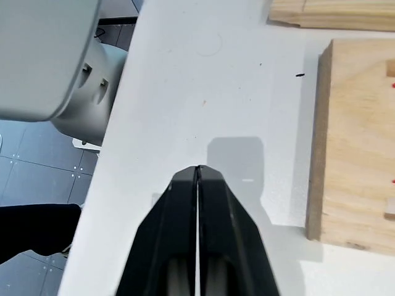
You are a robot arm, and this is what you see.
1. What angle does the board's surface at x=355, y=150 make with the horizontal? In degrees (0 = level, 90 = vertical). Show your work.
Normal (right, down, forward): [-0.24, -0.26, -0.93]
Up: [-0.22, -0.27, -0.94]
Result: 1°.
